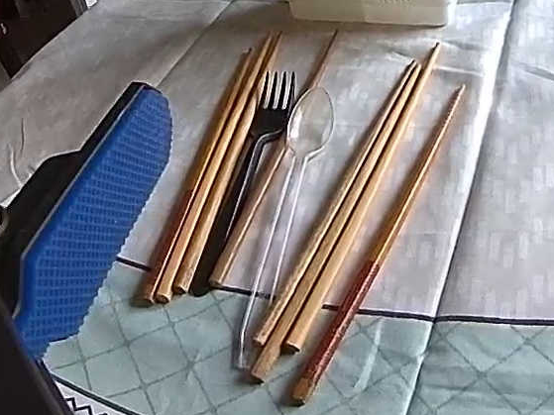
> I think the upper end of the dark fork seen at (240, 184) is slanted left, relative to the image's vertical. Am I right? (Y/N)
N
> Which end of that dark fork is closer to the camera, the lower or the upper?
lower
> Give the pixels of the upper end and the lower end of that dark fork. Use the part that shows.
(289, 72) and (193, 295)
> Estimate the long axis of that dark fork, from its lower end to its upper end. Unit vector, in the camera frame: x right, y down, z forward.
(0.28, -0.78, 0.56)
